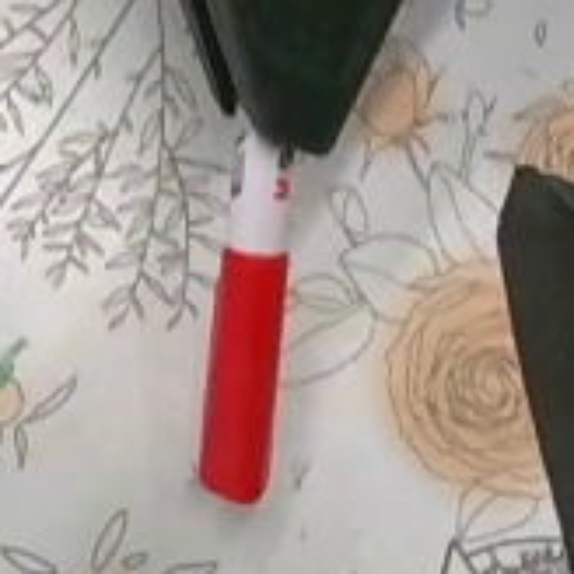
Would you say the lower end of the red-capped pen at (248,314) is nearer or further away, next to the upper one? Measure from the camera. further away
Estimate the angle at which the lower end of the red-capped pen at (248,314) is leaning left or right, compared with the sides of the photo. 5 deg left
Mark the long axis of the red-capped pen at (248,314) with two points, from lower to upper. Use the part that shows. (231,501) and (264,135)
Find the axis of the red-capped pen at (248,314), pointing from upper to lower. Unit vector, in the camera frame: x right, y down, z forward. (-0.10, 0.93, 0.36)
